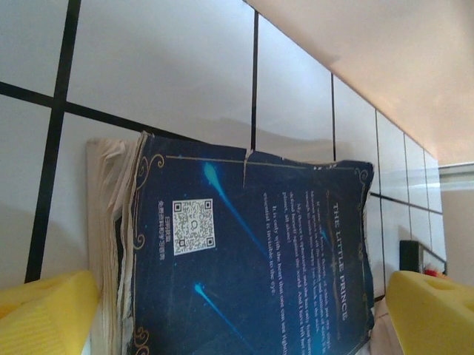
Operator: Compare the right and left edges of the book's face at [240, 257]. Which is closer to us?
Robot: left
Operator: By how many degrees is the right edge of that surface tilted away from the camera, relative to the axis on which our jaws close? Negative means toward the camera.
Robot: 45
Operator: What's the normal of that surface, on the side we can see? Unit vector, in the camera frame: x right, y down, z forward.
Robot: x=0.70, y=-0.09, z=-0.70
